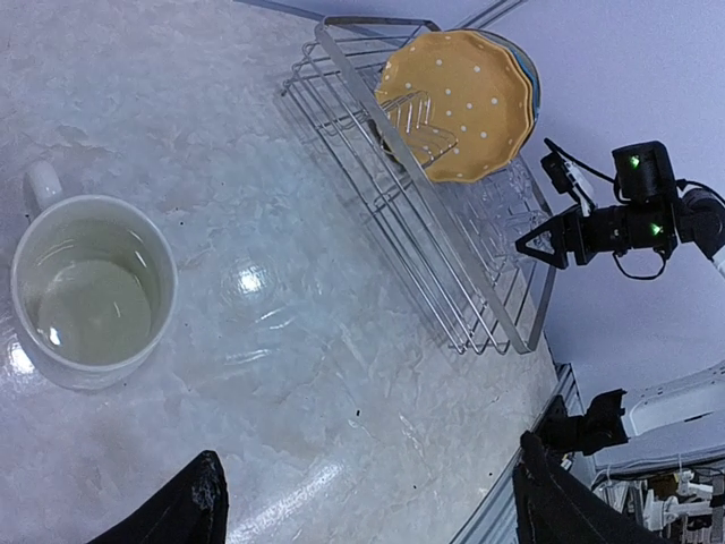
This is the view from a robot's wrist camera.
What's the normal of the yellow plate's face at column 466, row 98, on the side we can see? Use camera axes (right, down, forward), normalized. x=-0.31, y=0.41, z=-0.86
